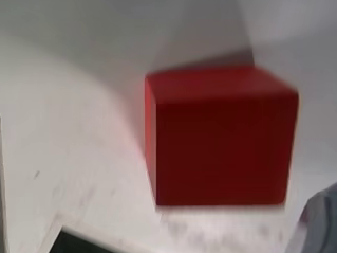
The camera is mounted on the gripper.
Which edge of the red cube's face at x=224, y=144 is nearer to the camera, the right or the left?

Left

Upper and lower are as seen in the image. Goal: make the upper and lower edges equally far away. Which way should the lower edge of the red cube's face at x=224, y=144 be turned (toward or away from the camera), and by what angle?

Turn it 22° toward the camera

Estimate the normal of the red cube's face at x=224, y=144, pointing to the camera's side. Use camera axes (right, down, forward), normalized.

(0.15, 0.32, -0.94)

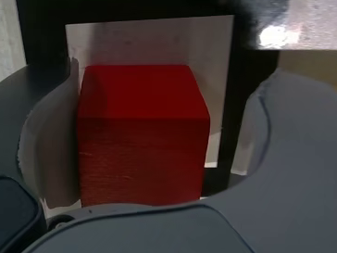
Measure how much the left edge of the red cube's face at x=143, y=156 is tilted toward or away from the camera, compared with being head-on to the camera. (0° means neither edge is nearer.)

4° toward

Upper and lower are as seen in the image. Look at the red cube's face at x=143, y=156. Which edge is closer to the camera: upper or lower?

Upper

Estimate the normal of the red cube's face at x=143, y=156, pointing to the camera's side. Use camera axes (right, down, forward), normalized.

(0.12, 0.43, -0.90)

